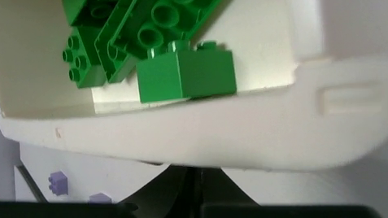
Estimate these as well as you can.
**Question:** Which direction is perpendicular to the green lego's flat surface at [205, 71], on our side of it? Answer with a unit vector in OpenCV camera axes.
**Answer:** x=0.55, y=-0.16, z=-0.82

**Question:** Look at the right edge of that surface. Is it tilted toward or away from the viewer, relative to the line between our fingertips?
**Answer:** Away from the viewer

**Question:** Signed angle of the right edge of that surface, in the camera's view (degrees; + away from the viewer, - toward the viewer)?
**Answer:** 37

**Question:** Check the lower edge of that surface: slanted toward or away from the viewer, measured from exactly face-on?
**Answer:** Toward the viewer

